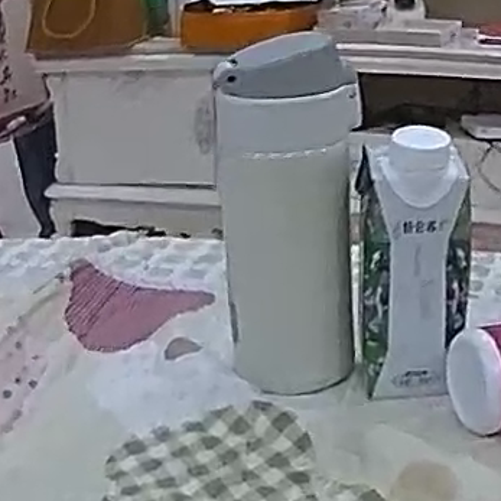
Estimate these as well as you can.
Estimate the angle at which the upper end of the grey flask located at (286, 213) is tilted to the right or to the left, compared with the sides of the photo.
To the left by 2 degrees.
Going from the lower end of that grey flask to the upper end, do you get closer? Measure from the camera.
Yes.
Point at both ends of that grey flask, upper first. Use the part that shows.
(282, 32) and (295, 395)
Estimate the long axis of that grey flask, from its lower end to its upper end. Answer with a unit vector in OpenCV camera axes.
(-0.06, -0.94, -0.33)
